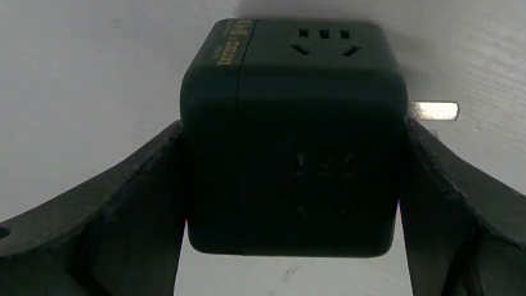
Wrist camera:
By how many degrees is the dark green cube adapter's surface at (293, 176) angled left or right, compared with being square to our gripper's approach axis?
0°

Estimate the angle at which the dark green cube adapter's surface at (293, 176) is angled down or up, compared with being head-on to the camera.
Down by 33°

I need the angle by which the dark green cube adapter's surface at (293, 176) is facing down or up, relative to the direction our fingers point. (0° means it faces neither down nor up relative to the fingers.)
Up by 31°

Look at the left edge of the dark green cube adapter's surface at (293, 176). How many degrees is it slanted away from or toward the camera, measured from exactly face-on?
Away from the camera by 3°

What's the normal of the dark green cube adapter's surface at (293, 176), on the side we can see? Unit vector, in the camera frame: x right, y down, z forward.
(-0.10, 0.49, -0.87)

